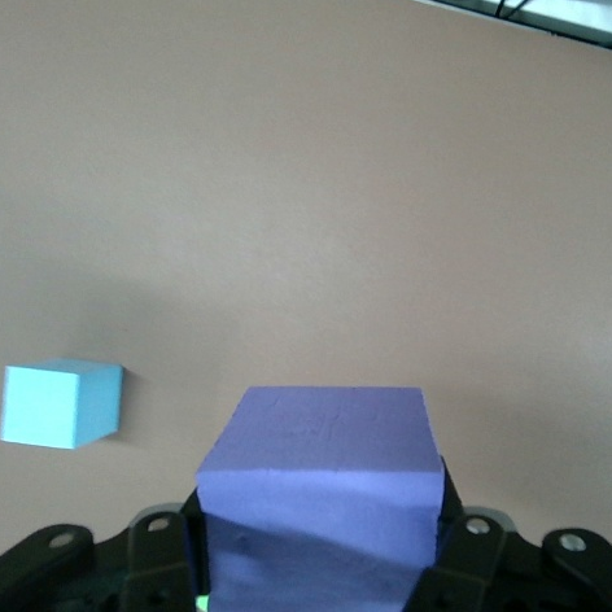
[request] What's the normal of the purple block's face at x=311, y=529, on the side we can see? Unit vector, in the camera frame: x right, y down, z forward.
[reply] x=-0.16, y=0.18, z=-0.97
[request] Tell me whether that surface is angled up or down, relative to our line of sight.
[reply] down
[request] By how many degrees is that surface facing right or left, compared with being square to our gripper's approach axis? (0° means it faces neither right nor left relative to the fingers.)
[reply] 3° left
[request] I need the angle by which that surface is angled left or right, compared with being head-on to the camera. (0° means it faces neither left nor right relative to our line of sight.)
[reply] 10° left
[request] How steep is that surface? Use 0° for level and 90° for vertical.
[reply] 11°
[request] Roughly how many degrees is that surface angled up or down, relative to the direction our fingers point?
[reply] 5° down
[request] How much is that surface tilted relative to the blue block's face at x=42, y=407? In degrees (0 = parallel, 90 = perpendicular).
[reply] 11°
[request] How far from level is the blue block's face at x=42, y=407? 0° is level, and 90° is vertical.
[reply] 1°
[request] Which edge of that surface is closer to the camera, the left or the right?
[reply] right
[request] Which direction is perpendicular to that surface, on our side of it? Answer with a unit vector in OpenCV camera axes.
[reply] x=-0.18, y=0.00, z=-0.98
